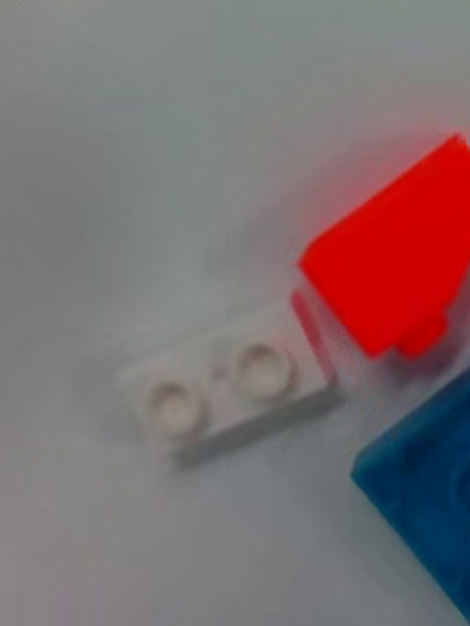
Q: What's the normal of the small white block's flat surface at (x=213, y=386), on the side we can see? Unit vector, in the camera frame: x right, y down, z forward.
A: [-0.19, 0.25, -0.95]
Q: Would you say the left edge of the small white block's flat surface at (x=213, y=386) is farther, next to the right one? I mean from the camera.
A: yes
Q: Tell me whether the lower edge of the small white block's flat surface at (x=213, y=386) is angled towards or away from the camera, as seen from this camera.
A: away from the camera
